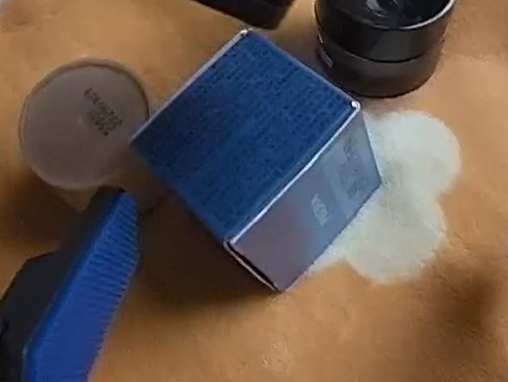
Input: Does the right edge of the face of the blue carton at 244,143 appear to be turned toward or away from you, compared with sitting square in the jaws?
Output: Toward me.
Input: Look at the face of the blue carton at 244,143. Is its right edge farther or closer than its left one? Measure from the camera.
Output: Closer.
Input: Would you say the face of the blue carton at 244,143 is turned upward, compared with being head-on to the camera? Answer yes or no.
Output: Yes.
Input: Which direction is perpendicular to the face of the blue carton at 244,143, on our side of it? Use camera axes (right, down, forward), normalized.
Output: x=-0.25, y=-0.38, z=-0.89
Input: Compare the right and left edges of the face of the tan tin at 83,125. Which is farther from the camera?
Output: The left edge.
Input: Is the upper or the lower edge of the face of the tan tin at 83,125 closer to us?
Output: The lower edge.
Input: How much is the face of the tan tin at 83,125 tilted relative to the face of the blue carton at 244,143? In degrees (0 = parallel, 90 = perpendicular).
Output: 10 deg.
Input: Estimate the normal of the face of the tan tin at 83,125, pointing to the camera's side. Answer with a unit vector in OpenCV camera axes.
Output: x=-0.09, y=-0.31, z=-0.94
